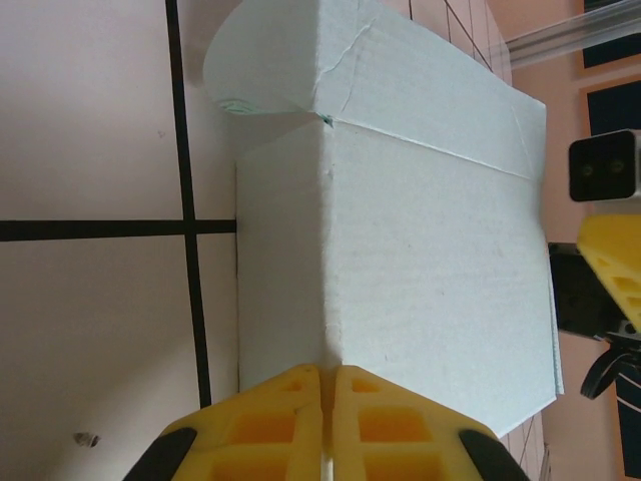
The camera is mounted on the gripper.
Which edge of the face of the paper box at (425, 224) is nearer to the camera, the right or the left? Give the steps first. Normal (right, down, forward): (0.67, -0.05, -0.74)
Result: left
